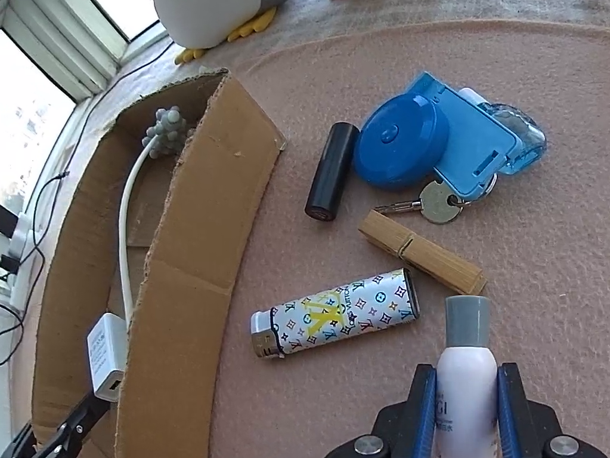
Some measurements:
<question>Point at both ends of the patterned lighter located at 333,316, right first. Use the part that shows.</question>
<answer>415,290 and 251,342</answer>
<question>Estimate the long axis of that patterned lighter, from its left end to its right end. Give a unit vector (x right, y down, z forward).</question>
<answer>(0.86, -0.33, -0.40)</answer>
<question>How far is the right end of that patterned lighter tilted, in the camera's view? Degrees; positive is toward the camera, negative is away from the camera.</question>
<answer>25</answer>
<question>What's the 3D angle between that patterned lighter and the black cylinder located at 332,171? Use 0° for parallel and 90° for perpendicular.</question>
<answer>68°</answer>
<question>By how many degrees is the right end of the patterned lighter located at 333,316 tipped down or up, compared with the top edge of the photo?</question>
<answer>18° up</answer>
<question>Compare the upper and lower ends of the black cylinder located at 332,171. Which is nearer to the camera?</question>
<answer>lower</answer>
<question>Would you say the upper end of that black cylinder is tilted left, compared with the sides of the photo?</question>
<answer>no</answer>
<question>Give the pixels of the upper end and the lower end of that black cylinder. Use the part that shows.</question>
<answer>349,123 and 318,219</answer>
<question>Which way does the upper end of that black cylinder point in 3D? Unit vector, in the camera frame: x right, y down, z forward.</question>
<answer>(0.25, -0.91, 0.33)</answer>
